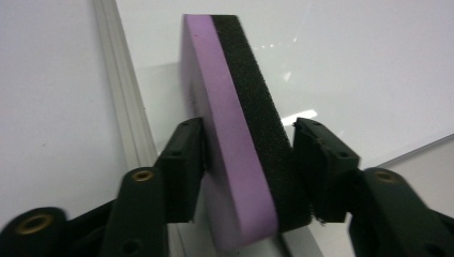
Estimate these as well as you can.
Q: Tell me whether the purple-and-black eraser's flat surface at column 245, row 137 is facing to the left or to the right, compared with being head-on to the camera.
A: Right.
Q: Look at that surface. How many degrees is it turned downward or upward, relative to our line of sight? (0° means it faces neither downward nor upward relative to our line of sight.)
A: Up by 26 degrees.
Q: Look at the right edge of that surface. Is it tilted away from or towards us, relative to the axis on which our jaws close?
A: Away.
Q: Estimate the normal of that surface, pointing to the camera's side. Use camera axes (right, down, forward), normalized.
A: [0.17, -0.47, -0.87]
